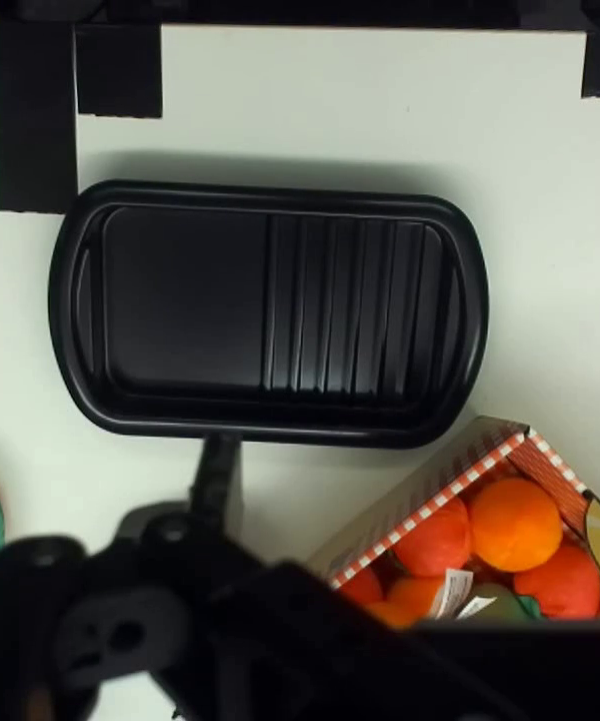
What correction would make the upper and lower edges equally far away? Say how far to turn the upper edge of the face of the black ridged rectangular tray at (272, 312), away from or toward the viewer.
Turn it away from the viewer by 13°.
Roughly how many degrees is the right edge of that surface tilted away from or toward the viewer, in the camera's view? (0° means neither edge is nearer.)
Toward by 3°.
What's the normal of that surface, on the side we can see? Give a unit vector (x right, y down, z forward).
x=-0.02, y=0.29, z=-0.96
